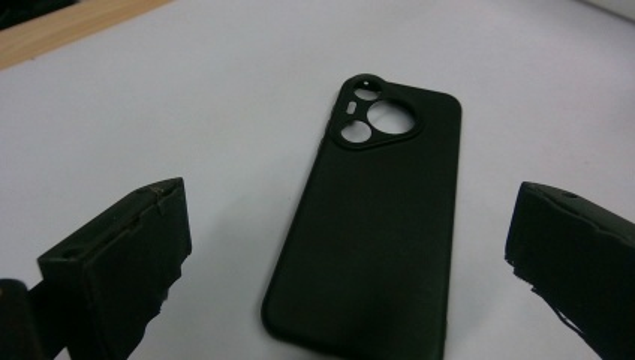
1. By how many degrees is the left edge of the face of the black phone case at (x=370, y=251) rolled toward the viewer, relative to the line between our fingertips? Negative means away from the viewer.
0
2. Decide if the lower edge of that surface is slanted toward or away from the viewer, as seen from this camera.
toward
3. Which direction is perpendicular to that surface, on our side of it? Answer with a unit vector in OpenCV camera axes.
(0.00, -0.54, -0.84)
